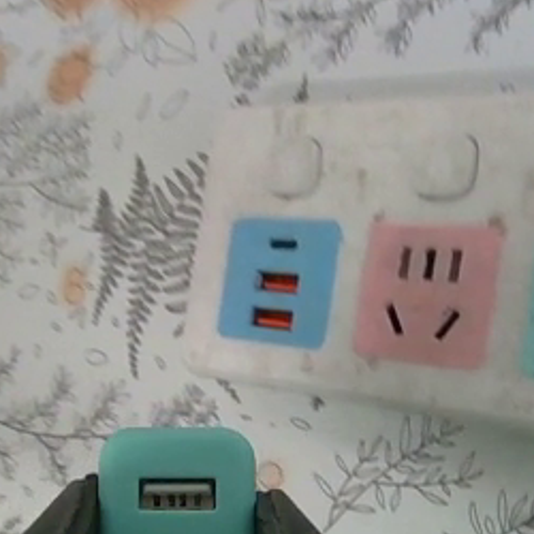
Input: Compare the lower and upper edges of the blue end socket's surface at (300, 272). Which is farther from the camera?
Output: Upper
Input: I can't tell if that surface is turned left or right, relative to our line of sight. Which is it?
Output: Left
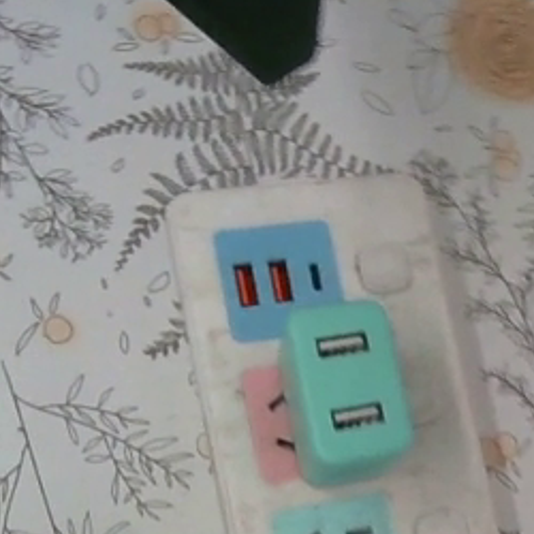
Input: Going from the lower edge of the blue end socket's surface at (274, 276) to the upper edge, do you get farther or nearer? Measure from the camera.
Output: Farther
